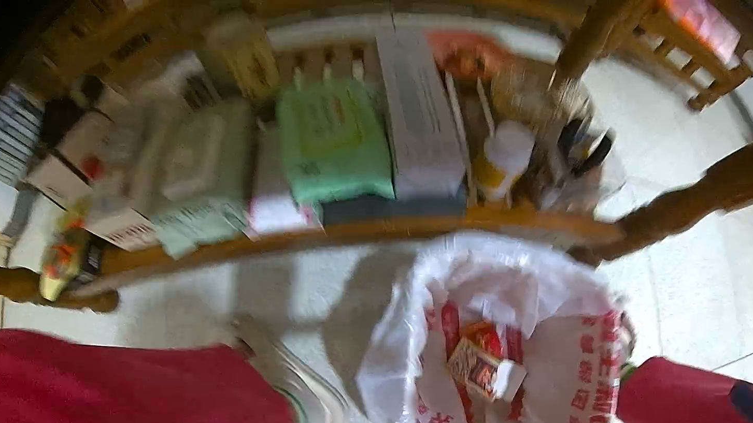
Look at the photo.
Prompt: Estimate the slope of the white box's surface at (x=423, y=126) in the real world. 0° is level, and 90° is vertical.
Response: 1°.

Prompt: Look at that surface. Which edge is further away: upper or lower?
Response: The upper edge.

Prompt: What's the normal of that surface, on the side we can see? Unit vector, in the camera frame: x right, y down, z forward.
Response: (0.01, -0.42, -0.91)

